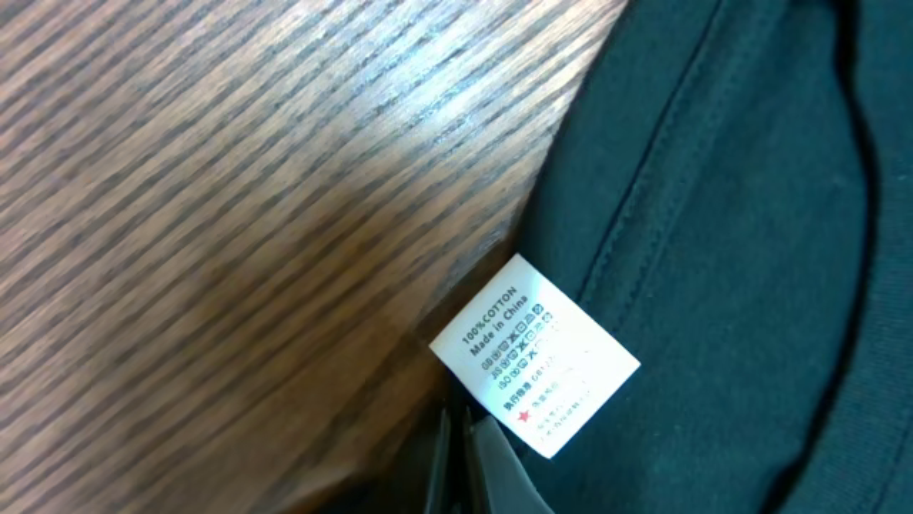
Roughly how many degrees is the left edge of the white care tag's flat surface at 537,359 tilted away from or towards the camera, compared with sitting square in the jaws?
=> 3° towards
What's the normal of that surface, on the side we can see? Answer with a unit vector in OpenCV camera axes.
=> [0.06, 0.04, -1.00]
